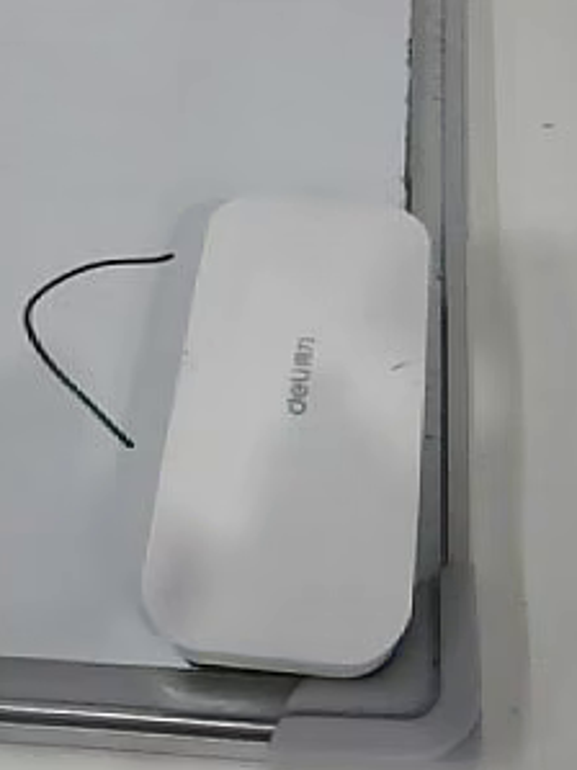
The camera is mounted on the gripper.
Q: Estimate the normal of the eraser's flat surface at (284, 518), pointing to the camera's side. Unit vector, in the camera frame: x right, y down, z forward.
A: x=-0.02, y=-0.42, z=-0.91
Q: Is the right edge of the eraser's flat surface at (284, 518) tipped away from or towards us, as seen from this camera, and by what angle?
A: 1° towards us
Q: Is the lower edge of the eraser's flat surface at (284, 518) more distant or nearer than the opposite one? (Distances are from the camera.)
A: nearer
